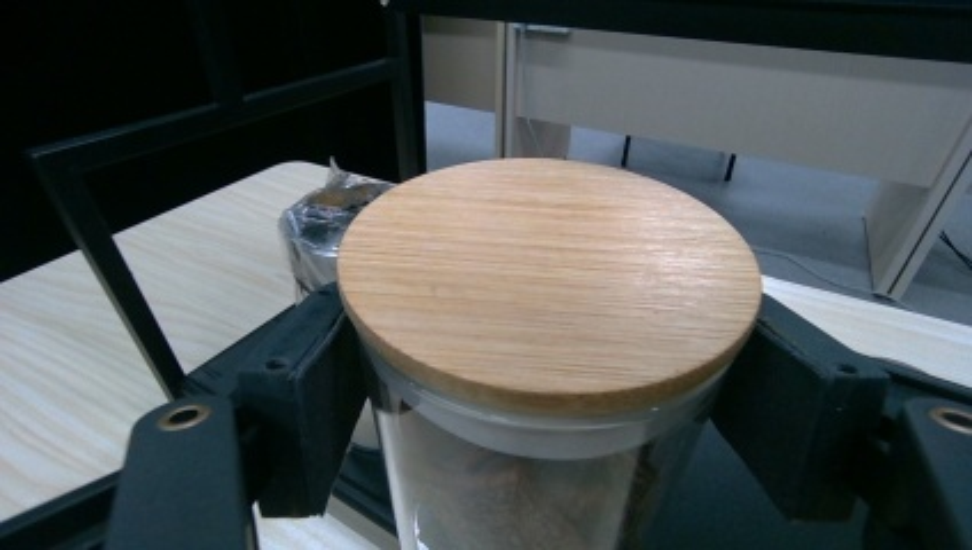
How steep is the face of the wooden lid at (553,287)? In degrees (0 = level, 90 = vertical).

7 deg

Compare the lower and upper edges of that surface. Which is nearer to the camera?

lower

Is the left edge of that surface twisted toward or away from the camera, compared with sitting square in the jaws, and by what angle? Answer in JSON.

{"direction": "toward", "degrees": 1}

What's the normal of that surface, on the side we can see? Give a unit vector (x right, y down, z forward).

x=0.02, y=-0.76, z=-0.65

